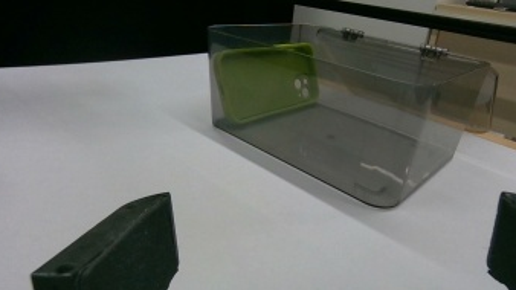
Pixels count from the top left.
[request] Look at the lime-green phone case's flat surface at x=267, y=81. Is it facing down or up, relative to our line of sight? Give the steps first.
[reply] Normal (right, down, forward): (-0.74, 0.28, -0.61)
Result: down
